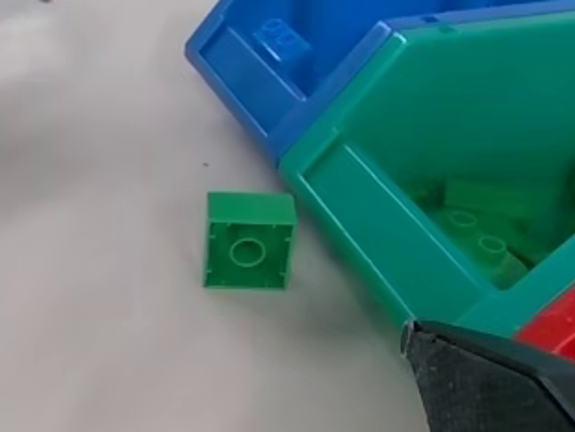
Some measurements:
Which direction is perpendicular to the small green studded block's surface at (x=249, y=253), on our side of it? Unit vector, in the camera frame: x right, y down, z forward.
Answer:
[0.03, 0.60, -0.80]
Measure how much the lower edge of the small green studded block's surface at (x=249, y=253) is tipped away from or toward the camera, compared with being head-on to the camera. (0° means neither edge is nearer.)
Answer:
Away by 40 deg.
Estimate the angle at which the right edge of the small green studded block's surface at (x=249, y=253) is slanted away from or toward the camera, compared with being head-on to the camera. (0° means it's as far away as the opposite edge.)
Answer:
0 deg.
